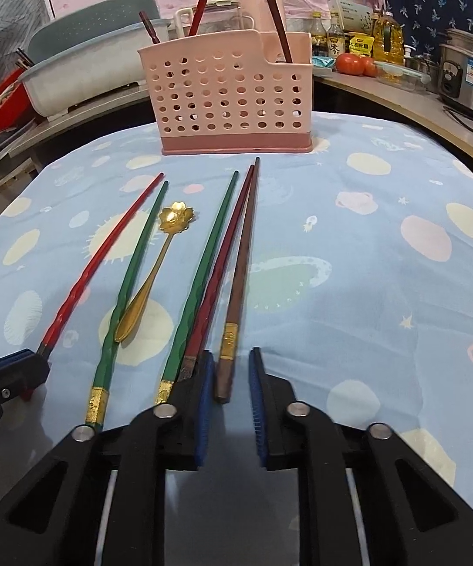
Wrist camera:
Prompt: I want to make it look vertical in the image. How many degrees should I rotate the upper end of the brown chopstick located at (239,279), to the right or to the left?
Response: Turn it 9 degrees to the left

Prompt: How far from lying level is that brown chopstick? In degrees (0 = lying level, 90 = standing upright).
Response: 1 degree

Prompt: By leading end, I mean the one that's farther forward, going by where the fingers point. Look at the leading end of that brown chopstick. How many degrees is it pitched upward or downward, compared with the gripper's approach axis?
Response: 38 degrees upward

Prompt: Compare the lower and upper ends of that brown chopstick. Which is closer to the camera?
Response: The lower end

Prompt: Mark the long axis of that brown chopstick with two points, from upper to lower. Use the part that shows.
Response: (258,157) and (219,402)

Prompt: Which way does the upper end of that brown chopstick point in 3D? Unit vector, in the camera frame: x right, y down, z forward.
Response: (0.13, -0.76, 0.63)

